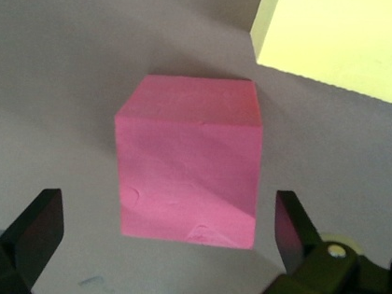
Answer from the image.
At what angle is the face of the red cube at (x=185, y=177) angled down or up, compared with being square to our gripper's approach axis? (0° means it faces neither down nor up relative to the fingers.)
Down by 12 degrees
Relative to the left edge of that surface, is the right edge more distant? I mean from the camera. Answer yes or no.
No
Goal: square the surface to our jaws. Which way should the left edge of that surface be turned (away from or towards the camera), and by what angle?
Turn it towards the camera by 6 degrees
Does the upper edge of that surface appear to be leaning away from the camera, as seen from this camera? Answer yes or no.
No
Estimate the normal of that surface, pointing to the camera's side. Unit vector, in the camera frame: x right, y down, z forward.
x=-0.10, y=0.47, z=-0.88
